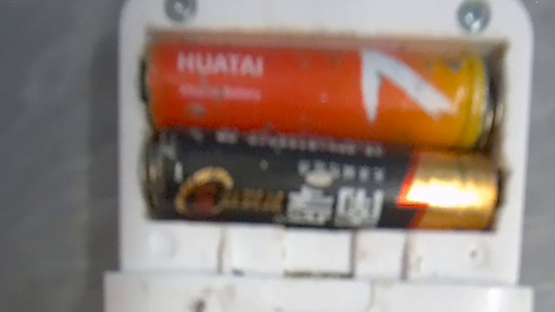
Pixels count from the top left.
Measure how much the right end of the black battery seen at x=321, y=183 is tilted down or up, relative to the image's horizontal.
down by 4°

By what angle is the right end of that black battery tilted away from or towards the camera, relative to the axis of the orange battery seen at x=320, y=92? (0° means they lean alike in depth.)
towards by 1°

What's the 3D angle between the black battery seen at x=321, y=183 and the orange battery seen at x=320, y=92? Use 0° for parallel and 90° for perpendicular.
1°

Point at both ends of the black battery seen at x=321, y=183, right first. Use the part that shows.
x=499, y=196 and x=143, y=171

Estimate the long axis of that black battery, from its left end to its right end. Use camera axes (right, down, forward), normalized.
[1.00, 0.05, -0.04]

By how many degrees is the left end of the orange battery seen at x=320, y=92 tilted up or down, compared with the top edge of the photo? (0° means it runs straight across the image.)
up by 4°

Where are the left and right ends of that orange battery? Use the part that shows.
x=141, y=79 and x=498, y=105

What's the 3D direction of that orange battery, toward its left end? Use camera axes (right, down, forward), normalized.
[-1.00, -0.05, 0.03]

